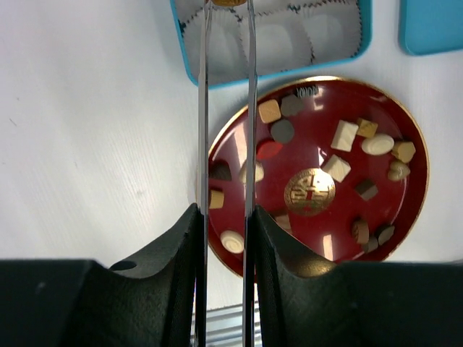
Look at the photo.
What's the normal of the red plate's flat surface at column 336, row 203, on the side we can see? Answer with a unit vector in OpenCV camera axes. (0.06, 0.35, -0.94)
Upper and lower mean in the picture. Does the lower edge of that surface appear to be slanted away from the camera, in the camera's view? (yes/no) yes
